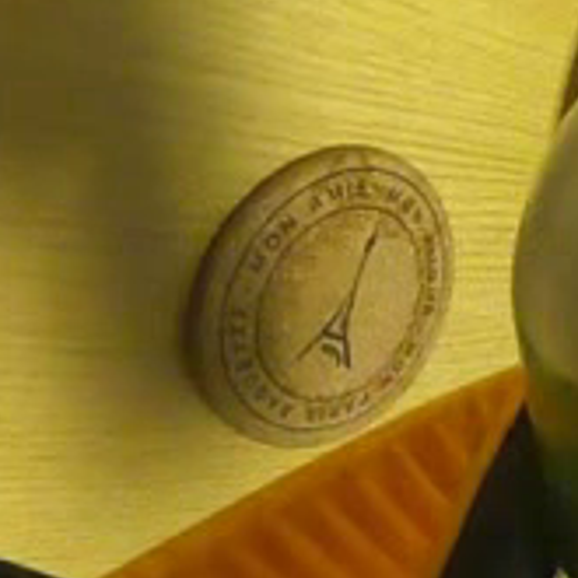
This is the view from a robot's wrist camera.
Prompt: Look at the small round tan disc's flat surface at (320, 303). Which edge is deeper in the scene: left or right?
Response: Right.

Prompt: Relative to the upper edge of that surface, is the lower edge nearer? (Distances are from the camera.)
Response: No.

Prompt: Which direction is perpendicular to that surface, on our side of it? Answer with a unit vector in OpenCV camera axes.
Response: x=0.63, y=0.33, z=-0.70

